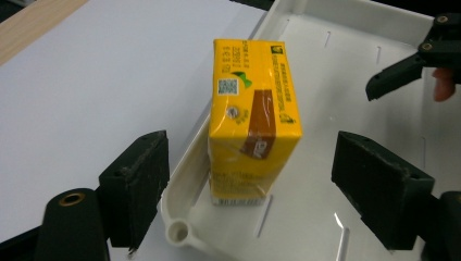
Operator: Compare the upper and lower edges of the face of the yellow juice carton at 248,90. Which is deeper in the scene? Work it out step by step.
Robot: Normal (right, down, forward): [0.04, -0.49, -0.87]
Result: upper
